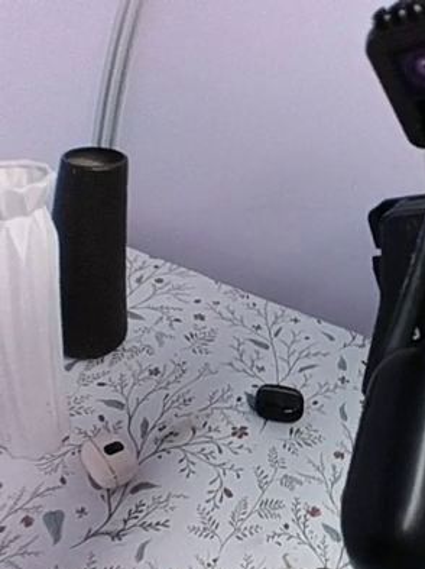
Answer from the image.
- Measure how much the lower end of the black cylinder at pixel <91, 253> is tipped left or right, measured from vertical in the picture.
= right by 3 degrees
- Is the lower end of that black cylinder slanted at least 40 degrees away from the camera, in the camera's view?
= nope
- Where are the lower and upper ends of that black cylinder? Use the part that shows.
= <101, 356> and <91, 148>
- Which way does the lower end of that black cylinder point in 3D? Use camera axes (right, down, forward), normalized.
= (-0.04, 0.89, 0.46)
